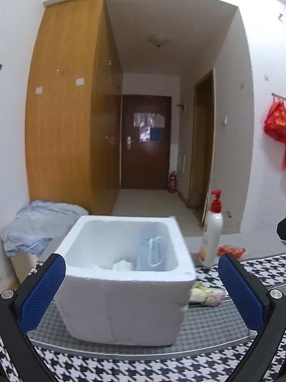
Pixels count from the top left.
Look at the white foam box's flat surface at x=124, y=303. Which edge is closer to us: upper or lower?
Upper.
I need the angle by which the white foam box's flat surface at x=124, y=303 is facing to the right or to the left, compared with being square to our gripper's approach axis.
0°.
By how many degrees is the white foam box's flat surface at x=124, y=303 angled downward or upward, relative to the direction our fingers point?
2° down.
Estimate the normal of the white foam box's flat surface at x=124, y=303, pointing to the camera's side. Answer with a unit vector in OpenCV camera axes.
[0.02, 0.26, -0.97]
